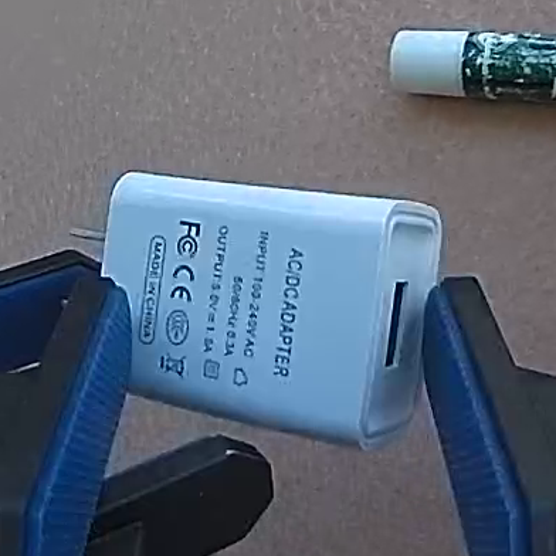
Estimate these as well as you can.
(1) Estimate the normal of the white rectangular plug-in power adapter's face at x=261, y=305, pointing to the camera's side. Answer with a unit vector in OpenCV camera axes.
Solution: (-0.45, -0.03, -0.89)
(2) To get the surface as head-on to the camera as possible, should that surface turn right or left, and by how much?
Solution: turn it 28 deg right
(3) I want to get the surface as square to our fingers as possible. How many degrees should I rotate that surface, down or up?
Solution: turn it 30 deg down
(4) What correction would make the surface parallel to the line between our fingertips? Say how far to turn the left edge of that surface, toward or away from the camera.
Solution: turn it 27 deg toward the camera
